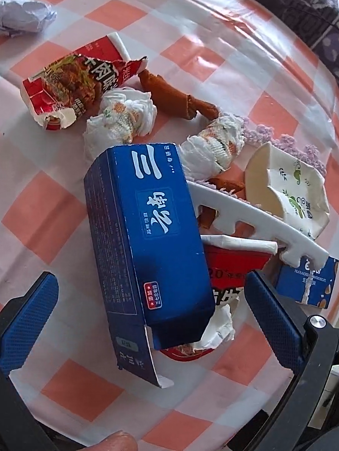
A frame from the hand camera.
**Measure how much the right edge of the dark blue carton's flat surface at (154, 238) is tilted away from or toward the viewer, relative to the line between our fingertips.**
10 deg away

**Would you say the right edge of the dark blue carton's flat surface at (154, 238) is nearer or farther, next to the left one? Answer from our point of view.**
farther

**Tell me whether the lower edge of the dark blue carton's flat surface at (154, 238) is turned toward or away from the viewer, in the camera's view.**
toward

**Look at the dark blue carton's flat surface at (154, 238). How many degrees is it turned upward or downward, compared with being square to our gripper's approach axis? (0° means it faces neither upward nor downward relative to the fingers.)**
31 deg up

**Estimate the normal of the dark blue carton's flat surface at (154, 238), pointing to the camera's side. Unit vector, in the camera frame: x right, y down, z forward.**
[0.25, -0.20, -0.95]

